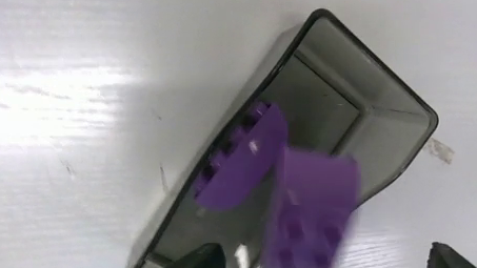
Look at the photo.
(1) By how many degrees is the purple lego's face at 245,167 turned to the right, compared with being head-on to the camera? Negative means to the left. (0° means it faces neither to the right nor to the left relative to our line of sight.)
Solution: 3
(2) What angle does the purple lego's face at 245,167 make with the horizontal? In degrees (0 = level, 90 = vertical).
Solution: 7 deg
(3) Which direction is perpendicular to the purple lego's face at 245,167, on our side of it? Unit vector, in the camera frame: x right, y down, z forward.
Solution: (0.03, 0.07, -1.00)
